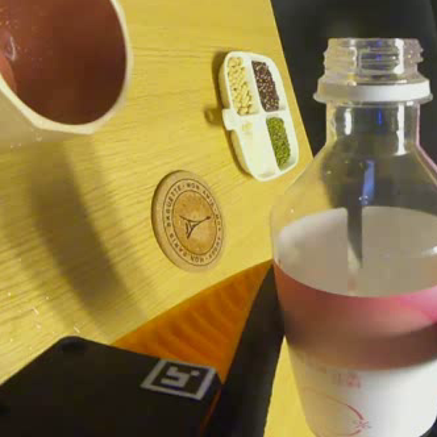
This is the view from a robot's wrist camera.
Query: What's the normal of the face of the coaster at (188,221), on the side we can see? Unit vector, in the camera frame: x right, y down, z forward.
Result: [0.79, -0.16, -0.59]
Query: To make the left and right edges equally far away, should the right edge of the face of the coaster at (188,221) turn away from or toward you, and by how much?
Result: Turn it toward me by 50 deg
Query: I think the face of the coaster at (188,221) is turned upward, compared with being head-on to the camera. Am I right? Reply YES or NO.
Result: YES
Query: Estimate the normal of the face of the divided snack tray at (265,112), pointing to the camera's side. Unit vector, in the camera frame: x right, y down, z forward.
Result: [0.76, -0.20, -0.61]
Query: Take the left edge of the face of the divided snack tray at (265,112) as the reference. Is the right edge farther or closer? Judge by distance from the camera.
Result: Farther
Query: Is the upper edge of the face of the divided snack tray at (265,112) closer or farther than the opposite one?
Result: Farther
